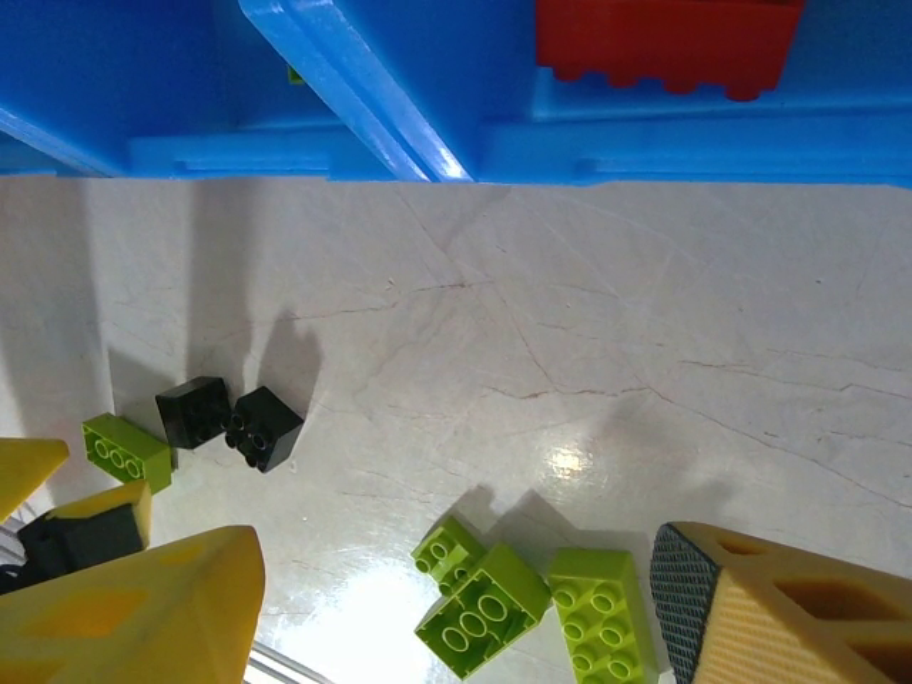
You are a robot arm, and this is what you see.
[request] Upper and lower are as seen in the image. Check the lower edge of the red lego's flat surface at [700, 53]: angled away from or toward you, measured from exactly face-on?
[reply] away
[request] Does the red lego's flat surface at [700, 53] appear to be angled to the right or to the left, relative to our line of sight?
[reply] left
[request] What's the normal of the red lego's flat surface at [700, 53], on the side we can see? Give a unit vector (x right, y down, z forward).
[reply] [-0.49, 0.72, -0.49]
